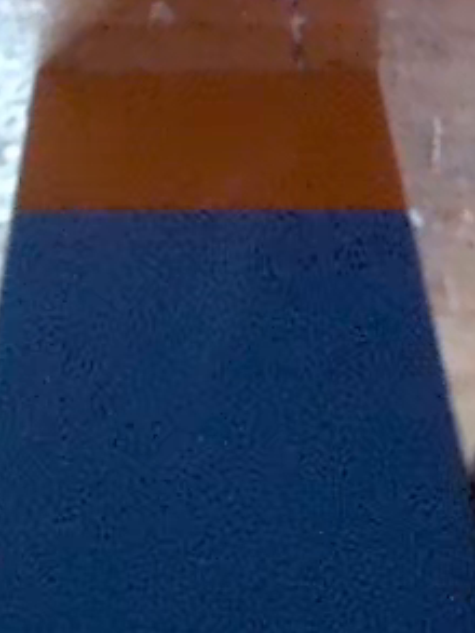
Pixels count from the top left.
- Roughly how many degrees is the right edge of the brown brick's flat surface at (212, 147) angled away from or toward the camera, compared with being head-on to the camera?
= Away by 2 degrees.
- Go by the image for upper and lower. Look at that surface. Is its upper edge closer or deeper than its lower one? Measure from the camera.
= Deeper.
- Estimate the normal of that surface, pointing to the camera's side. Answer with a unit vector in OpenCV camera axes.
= x=0.03, y=-0.74, z=-0.68
